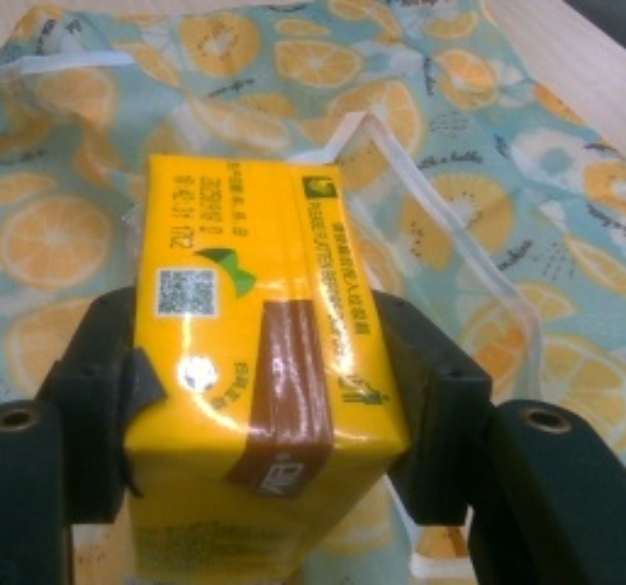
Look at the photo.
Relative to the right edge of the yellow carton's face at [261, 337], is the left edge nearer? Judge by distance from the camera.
yes

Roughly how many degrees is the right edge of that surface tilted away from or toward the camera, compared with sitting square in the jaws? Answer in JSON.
{"direction": "away", "degrees": 4}

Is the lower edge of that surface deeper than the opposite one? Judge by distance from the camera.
no

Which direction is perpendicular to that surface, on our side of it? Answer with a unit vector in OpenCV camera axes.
x=0.25, y=-0.60, z=-0.76

